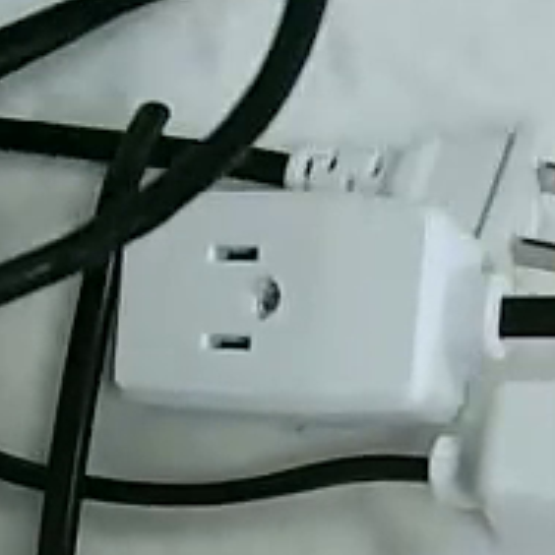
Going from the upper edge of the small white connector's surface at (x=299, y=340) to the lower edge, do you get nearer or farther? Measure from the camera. Nearer.
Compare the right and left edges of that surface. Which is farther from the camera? The left edge.
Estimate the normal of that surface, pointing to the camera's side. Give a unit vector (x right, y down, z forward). (-0.25, -0.37, -0.89)
